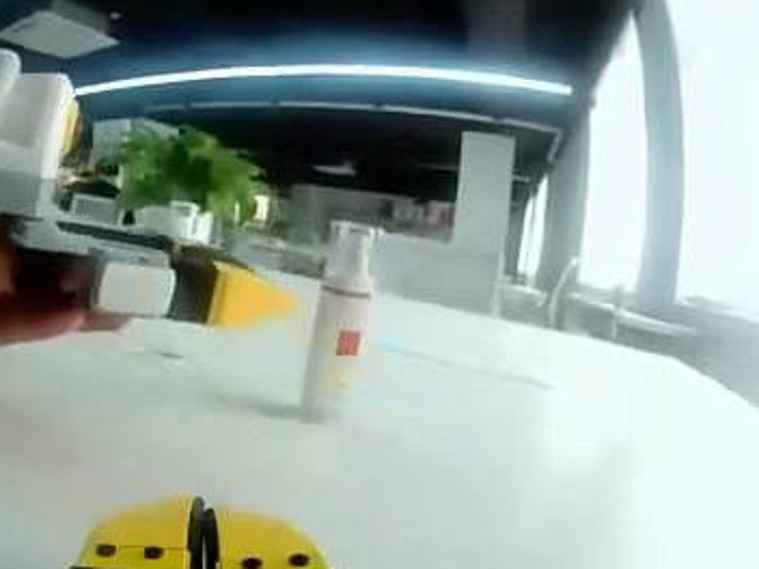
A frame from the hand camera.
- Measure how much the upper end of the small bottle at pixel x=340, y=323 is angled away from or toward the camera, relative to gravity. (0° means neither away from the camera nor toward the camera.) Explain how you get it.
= Ends: upper x=358, y=224; lower x=318, y=421
Axis, lower to upper (right, down, forward): (0.19, -0.98, -0.01)
Up: (0.17, -0.98, -0.07)
Result: 3 degrees away from the camera
